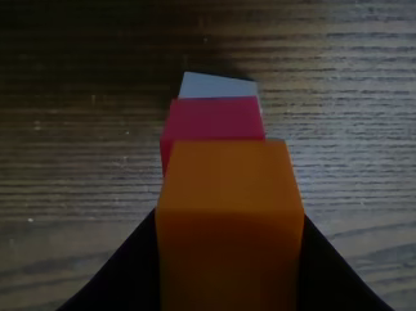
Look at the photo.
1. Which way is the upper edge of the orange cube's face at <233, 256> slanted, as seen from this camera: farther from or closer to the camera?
closer
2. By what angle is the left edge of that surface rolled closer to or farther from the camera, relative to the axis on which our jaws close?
closer by 4 degrees
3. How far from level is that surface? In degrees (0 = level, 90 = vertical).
5 degrees
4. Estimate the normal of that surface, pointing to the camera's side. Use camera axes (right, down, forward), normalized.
[-0.04, 0.38, -0.92]
